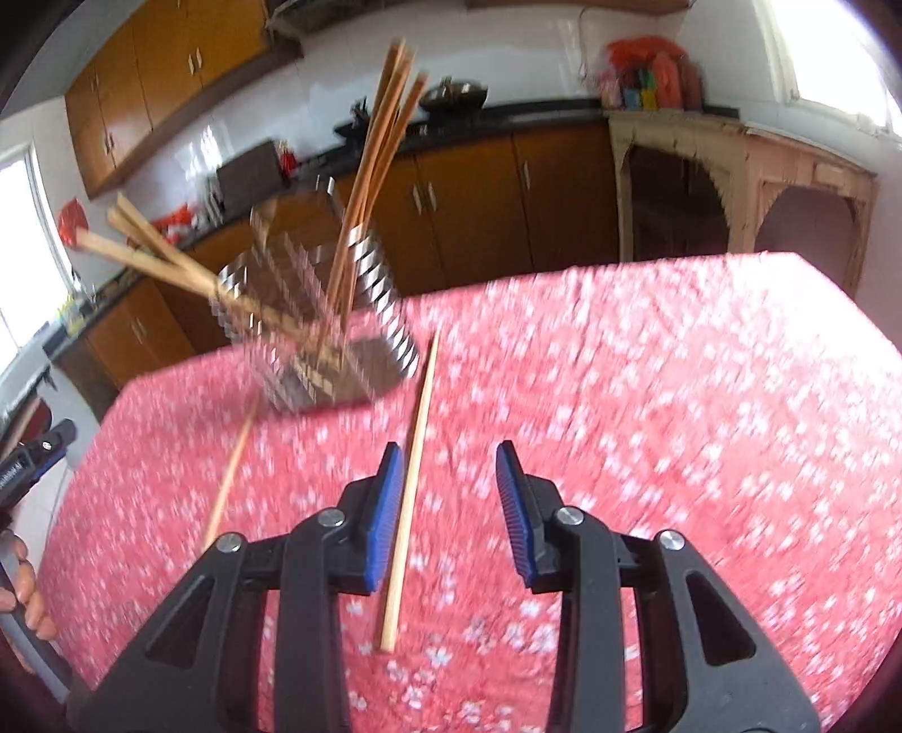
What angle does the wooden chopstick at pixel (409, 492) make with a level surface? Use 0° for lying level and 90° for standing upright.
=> 1 degree.
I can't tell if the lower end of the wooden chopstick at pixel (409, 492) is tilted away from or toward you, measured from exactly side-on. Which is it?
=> Toward me.
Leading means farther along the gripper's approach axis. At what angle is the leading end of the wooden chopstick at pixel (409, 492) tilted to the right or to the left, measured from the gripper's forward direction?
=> 5 degrees to the right.
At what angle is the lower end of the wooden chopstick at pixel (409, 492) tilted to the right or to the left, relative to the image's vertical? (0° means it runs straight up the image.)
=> 9 degrees to the left.
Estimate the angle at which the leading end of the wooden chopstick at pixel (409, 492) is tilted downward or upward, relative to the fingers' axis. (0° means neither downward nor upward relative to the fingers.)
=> 27 degrees upward.
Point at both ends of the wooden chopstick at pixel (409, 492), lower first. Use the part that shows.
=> (386, 651) and (436, 331)
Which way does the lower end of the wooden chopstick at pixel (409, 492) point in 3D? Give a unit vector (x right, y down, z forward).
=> x=-0.07, y=0.66, z=-0.75
